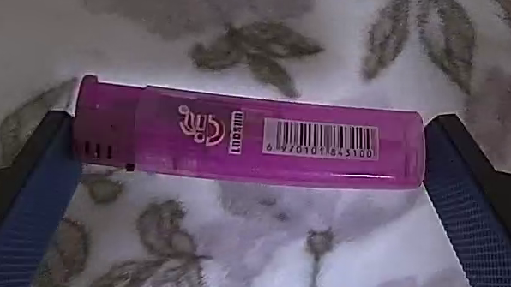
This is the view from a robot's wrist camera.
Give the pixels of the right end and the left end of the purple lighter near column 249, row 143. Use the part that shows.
column 427, row 153 and column 72, row 119
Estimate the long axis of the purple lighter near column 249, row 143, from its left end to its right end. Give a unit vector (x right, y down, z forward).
[0.99, 0.10, 0.06]
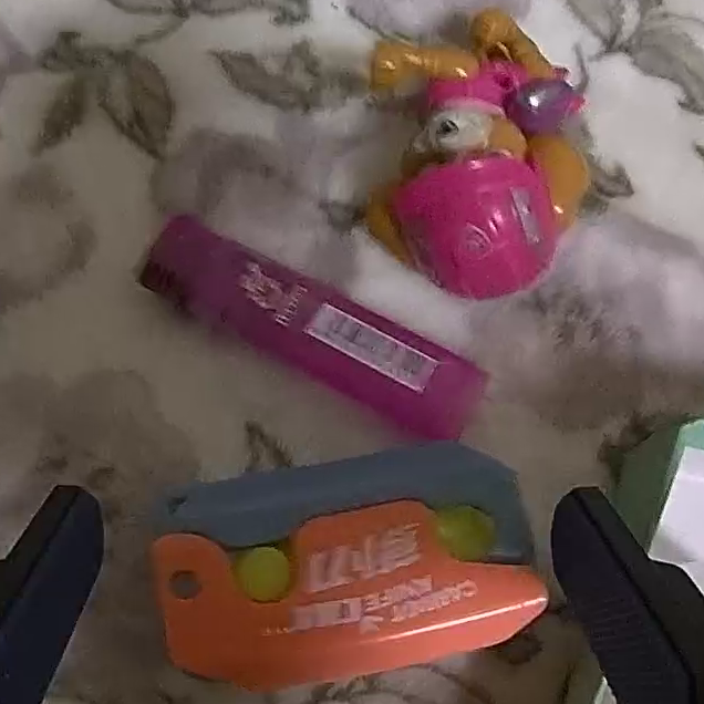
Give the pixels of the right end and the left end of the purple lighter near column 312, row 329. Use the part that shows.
column 472, row 413 and column 153, row 244
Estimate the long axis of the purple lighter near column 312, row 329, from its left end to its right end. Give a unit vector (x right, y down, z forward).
[0.88, 0.46, -0.13]
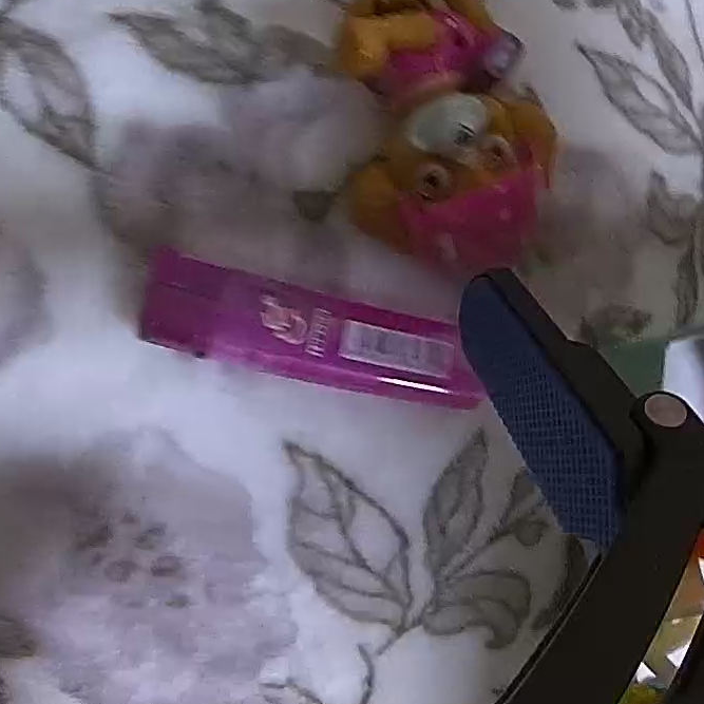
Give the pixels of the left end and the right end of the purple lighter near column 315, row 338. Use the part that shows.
column 141, row 288 and column 492, row 376
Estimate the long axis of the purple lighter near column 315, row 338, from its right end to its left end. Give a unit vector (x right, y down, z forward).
[-0.90, -0.23, -0.37]
